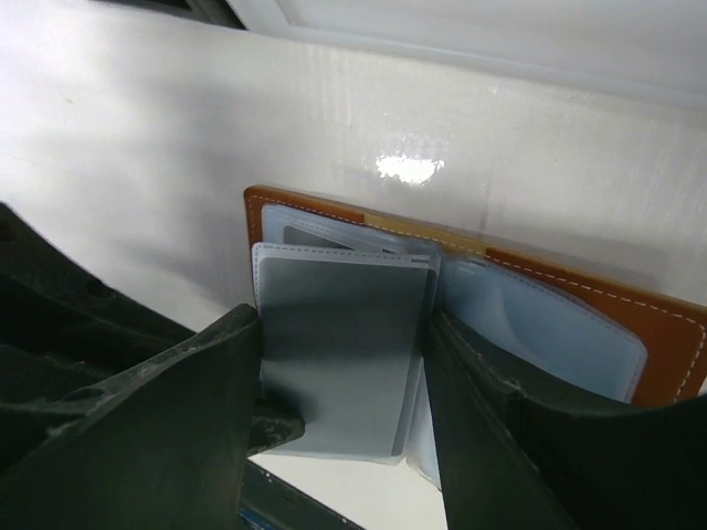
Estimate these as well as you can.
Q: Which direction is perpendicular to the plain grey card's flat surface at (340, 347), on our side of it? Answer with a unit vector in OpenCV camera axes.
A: (-0.03, 0.44, -0.90)
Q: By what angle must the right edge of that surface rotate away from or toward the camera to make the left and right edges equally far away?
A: Turn it 4° away from the camera
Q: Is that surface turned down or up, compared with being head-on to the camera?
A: Down
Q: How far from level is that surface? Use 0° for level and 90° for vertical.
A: 28°
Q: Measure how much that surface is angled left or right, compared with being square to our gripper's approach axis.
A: 2° left
